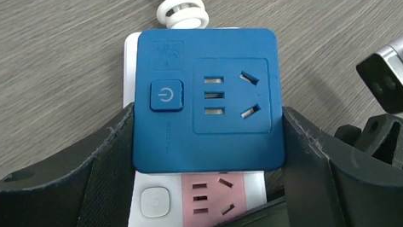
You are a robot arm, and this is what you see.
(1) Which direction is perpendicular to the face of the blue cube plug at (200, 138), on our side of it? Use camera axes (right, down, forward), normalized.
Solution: x=-0.01, y=-0.16, z=-0.99
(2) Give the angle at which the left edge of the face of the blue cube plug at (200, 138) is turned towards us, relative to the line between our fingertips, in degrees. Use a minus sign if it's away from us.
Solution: 2
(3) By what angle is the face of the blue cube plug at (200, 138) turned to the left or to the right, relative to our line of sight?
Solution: 1° left
